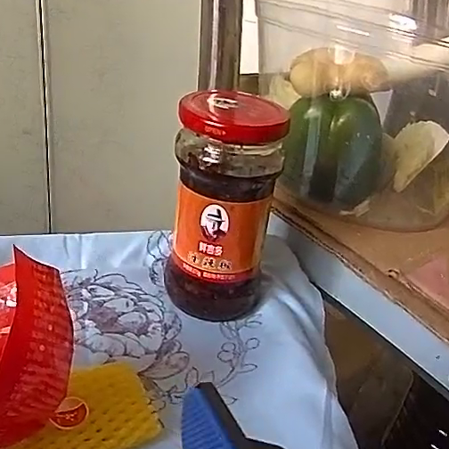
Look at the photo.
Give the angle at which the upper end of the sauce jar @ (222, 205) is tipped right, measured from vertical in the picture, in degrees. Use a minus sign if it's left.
7
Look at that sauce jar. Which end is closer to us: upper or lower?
Upper.
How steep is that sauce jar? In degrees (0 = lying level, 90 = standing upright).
88 degrees.
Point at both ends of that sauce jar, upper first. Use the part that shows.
(233, 91) and (205, 320)
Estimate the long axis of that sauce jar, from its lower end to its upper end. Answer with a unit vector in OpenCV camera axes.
(0.12, -0.87, -0.48)
